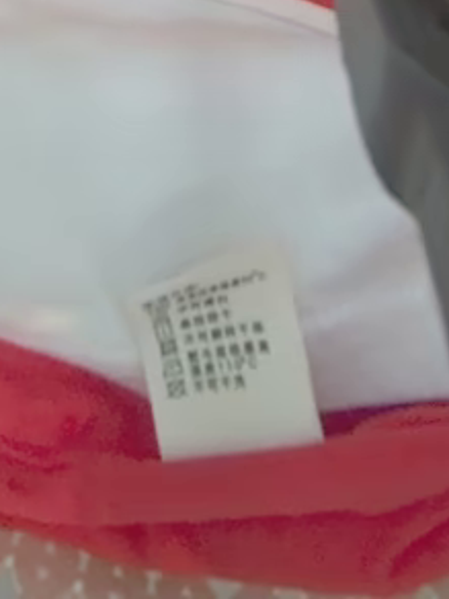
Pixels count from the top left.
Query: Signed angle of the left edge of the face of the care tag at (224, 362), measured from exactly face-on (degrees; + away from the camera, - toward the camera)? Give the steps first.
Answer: Normal (right, down, forward): x=-0.06, y=0.25, z=-0.97
Result: 4
